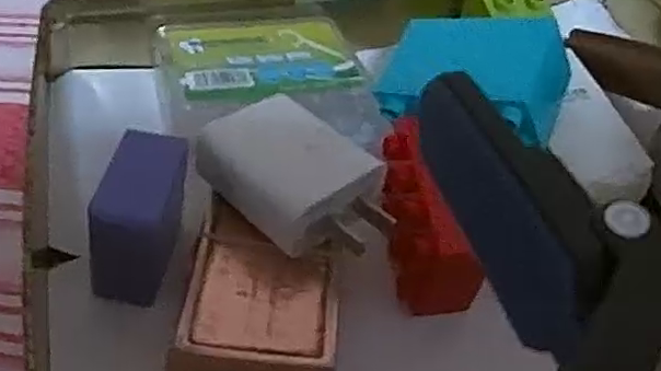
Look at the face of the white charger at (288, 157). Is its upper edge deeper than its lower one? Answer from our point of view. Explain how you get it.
Normal (right, down, forward): x=0.13, y=-0.69, z=-0.71
Result: Yes
